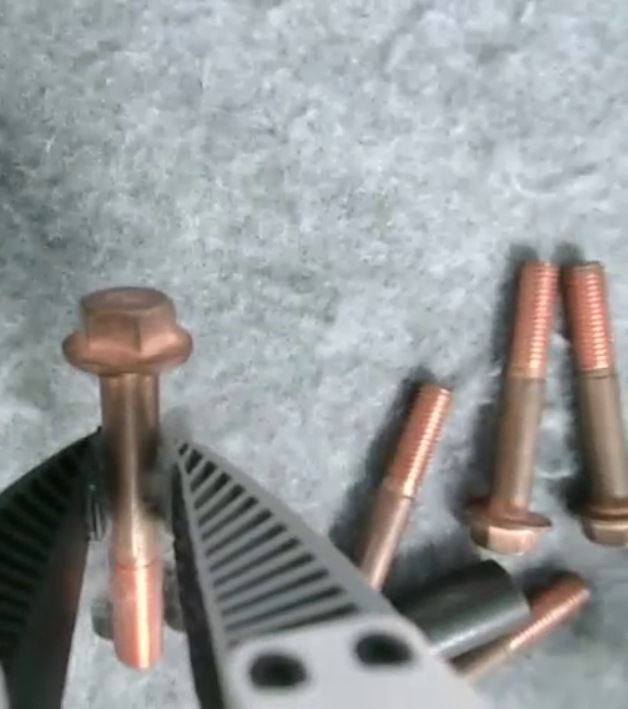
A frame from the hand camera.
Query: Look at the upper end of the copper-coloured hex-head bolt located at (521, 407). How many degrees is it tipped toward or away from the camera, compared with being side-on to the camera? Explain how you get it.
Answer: Ends: upper (540, 260); lower (502, 554)
Axis, lower to upper (right, down, forward): (0.11, -0.99, -0.01)
Result: toward the camera by 3°
